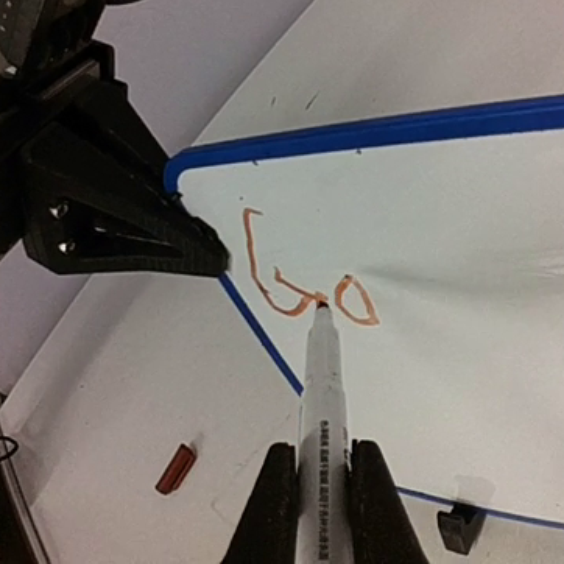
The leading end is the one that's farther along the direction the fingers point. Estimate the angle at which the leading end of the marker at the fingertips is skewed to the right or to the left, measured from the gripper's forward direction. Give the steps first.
Ends: upper (323, 298); lower (322, 563)
Axis, lower to upper (right, down, forward): [0.07, -0.46, 0.89]
Fingers: [0.07, -0.59, 0.81]
Result: 0°
